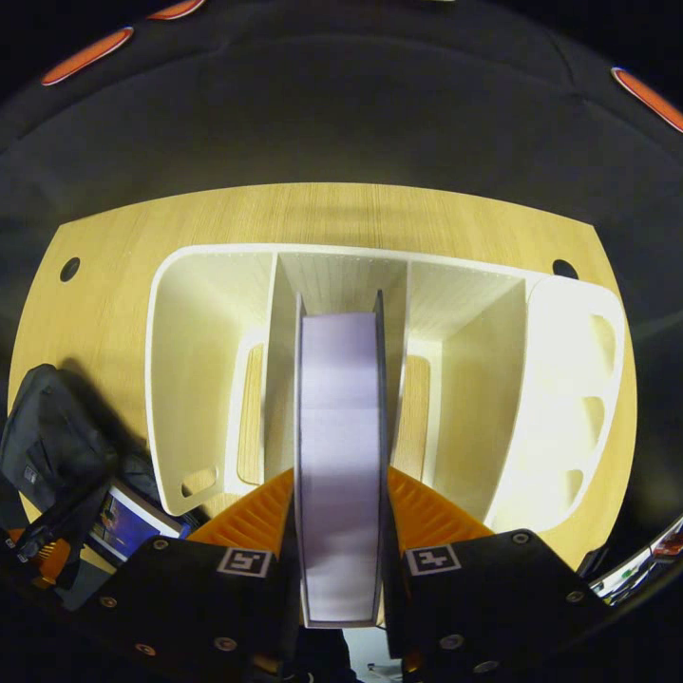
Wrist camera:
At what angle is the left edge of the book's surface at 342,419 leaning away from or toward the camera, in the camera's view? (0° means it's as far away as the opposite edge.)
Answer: 0°.
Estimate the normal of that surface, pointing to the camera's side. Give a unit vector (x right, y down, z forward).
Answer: [0.00, -0.28, -0.96]
